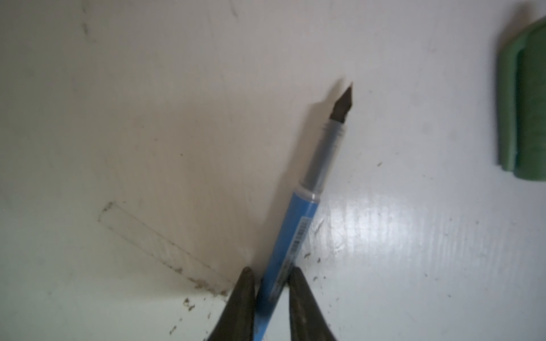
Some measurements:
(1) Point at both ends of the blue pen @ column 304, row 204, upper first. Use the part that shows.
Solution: column 352, row 83 and column 250, row 338
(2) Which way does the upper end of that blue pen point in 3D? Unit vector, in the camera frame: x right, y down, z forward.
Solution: x=0.36, y=-0.92, z=-0.16
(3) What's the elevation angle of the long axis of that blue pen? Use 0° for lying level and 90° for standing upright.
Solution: 4 deg.
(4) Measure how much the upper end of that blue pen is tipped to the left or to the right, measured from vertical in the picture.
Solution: 22 deg right.
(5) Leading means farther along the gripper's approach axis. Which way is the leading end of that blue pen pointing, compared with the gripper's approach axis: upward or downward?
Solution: Up.
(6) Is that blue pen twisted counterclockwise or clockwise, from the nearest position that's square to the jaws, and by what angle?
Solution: 22 deg CW.
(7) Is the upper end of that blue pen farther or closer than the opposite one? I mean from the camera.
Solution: Closer.
